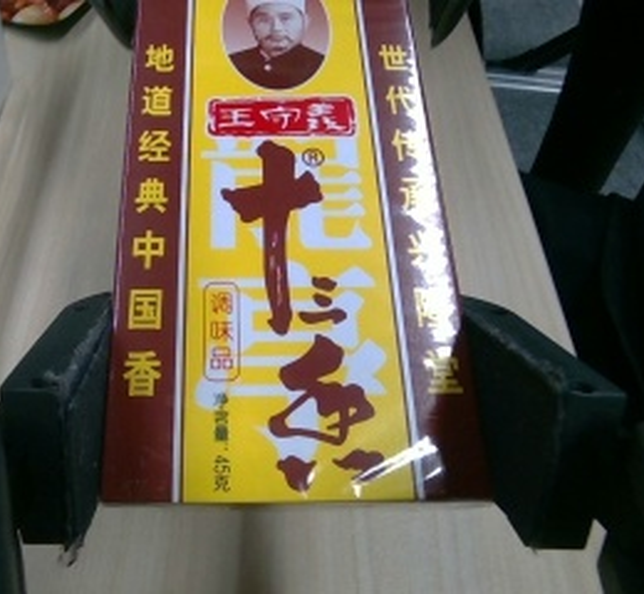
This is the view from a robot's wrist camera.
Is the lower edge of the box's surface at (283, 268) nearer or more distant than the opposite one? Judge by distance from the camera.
Nearer
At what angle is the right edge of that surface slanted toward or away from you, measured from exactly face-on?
6° away
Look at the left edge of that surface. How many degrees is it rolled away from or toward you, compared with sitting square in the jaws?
1° toward
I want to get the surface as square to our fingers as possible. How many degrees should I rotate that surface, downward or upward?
Turn it 38° down
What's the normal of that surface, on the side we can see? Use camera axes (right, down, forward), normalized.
(0.16, -0.34, -0.93)
